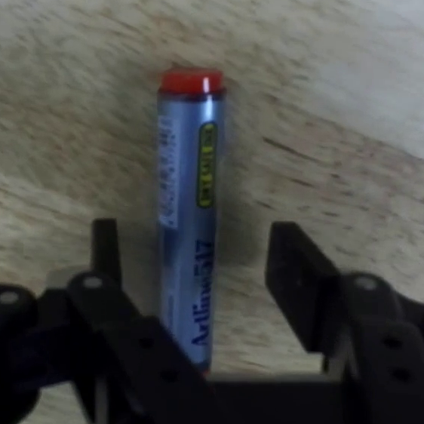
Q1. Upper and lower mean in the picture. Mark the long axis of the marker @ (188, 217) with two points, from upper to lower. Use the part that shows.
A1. (189, 67) and (187, 369)

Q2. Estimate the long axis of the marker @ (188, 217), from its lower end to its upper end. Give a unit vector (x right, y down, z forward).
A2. (0.02, -0.94, -0.35)

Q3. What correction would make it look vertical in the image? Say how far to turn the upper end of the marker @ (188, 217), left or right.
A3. 0°

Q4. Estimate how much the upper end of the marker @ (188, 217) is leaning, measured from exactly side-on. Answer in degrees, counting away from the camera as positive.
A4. -23

